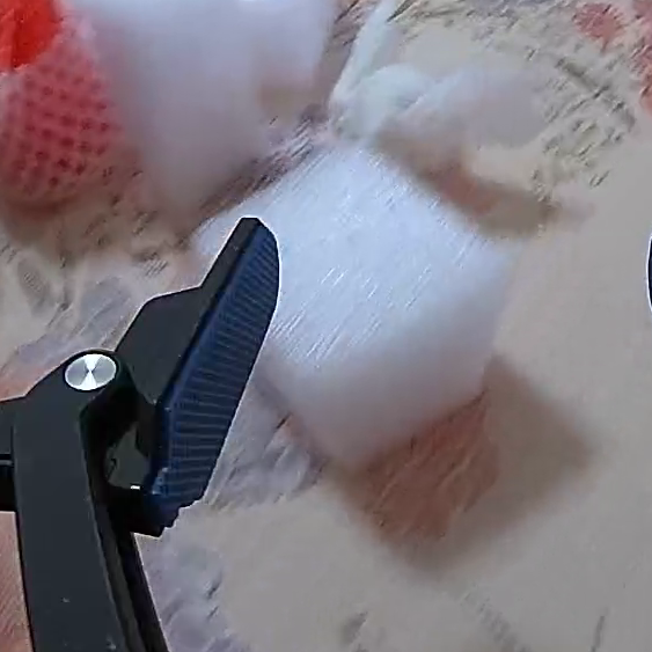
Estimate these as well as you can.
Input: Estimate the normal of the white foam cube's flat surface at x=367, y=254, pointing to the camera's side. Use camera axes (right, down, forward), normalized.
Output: (-0.24, -0.53, -0.81)
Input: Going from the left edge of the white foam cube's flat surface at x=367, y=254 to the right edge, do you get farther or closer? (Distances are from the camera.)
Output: Closer.
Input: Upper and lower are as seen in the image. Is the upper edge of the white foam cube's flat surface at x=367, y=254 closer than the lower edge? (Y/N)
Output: N
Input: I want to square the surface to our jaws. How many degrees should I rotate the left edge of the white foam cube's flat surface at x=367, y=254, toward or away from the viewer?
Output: Turn it 6° toward the viewer.
